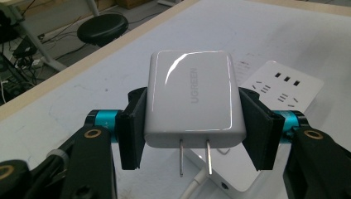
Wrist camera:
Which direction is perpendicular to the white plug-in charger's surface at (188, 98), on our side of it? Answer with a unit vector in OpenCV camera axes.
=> [-0.01, -0.52, -0.85]
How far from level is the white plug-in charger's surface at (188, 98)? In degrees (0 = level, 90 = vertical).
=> 12 degrees.
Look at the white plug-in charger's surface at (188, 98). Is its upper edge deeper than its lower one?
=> Yep.
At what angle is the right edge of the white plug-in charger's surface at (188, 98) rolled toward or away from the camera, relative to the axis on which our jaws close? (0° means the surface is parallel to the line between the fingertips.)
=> Toward the camera by 1 degree.
